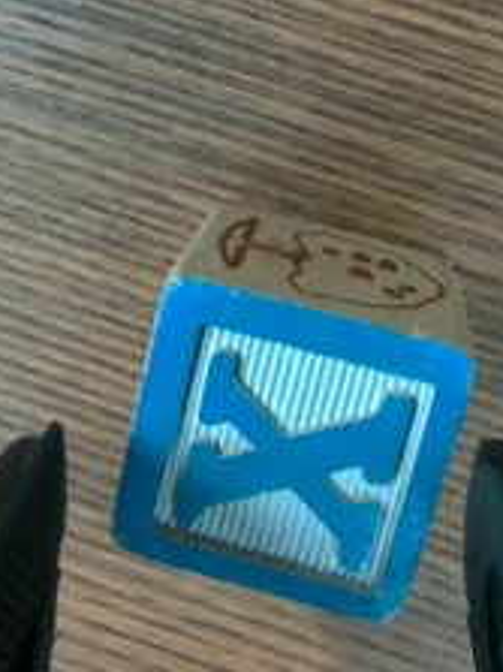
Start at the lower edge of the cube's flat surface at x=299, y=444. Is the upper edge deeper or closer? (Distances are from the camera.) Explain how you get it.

Normal (right, down, forward): [-0.07, 0.32, -0.95]
Result: Closer

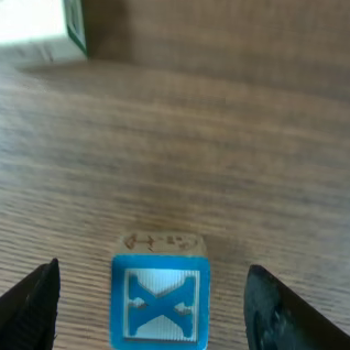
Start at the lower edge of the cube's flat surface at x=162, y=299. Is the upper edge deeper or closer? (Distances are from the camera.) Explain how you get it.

Normal (right, down, forward): [0.08, 0.07, -0.99]
Result: Closer

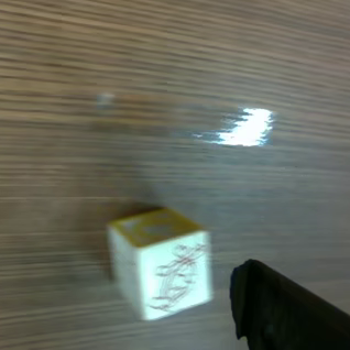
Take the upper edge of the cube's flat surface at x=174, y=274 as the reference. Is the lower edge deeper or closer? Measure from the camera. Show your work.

Normal (right, down, forward): [0.49, 0.21, -0.84]
Result: Deeper

